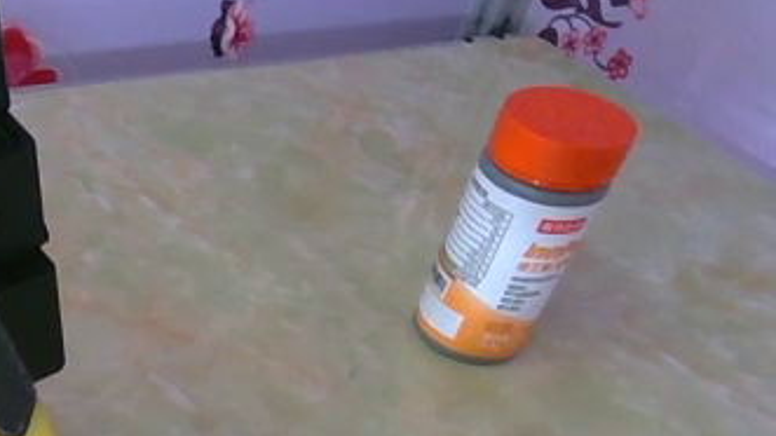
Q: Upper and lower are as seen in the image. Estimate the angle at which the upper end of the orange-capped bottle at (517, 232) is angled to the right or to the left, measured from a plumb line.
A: 0°
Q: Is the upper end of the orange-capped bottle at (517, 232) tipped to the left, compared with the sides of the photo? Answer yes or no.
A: No
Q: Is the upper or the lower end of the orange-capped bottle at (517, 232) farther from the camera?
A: The lower end
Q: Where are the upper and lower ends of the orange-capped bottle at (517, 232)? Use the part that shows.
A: (585, 91) and (456, 358)
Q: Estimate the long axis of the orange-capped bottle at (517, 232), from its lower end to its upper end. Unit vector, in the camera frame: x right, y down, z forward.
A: [0.27, -0.86, -0.44]
